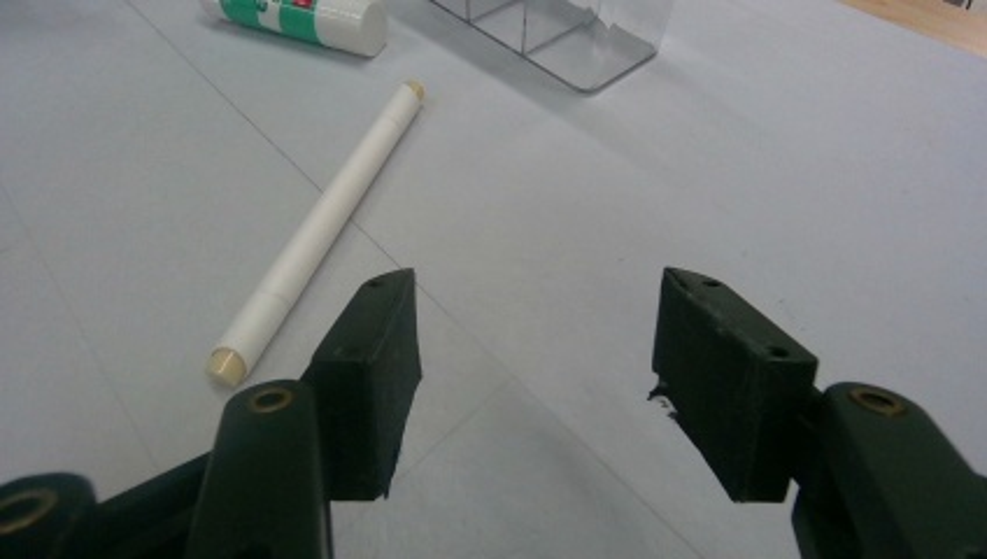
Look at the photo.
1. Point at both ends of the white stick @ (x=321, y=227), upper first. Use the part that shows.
(x=419, y=84) and (x=217, y=380)
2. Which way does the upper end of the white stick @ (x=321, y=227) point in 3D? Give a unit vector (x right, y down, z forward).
(0.31, -0.78, 0.55)
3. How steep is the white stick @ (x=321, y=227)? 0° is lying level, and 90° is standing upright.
1°.
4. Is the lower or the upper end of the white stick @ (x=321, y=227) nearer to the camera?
Lower.
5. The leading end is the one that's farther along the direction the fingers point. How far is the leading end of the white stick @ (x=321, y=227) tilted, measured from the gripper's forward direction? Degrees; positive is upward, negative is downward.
37
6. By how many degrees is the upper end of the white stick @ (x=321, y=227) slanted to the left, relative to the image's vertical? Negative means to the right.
-34
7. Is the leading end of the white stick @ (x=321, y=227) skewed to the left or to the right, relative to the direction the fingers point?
Right.
